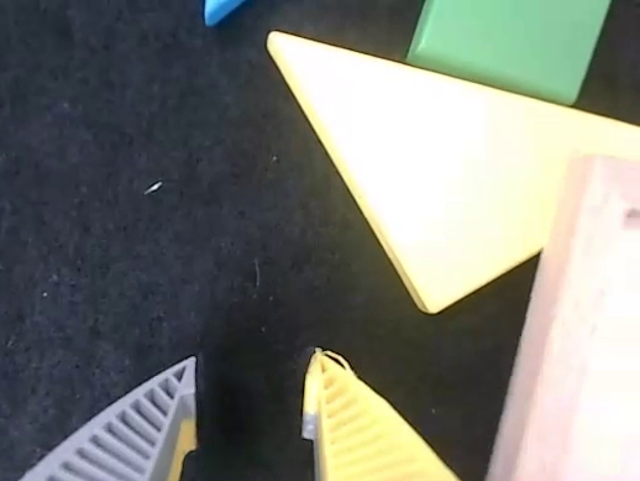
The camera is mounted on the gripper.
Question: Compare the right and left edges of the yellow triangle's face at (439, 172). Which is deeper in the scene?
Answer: right

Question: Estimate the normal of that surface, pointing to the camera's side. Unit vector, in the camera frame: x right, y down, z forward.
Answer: x=0.10, y=0.00, z=-1.00

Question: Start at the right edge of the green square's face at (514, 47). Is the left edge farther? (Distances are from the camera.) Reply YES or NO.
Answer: NO

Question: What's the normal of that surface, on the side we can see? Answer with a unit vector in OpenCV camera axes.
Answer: x=0.11, y=0.03, z=-0.99

